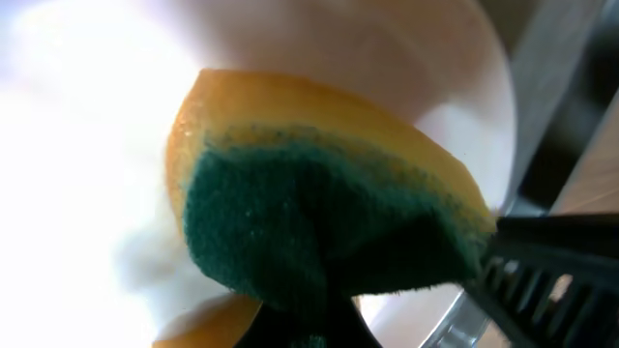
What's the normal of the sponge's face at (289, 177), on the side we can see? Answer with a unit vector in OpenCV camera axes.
[0.23, 0.12, -0.97]
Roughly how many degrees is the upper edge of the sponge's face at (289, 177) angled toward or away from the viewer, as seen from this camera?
8° toward
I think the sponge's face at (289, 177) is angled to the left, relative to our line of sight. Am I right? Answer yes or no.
No
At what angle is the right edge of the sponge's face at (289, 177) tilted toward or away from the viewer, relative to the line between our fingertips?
13° away
